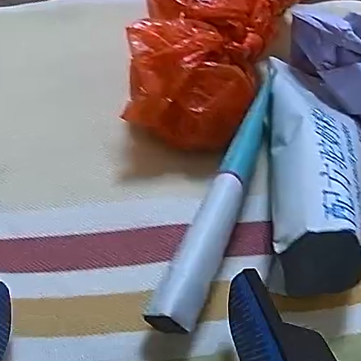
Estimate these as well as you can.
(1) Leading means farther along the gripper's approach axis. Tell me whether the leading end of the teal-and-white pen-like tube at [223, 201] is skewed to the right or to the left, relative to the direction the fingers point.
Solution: to the right
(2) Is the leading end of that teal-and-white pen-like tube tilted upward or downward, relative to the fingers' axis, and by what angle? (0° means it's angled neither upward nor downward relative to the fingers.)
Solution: upward by 34 deg
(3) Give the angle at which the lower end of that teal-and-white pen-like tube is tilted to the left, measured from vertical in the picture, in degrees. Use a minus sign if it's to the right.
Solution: 23
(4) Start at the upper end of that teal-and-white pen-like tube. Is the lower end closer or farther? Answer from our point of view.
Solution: closer
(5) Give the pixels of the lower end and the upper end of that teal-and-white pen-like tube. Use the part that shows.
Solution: [165, 332] and [277, 68]
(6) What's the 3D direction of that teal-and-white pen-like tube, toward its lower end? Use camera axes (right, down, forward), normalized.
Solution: x=-0.36, y=0.70, z=-0.62
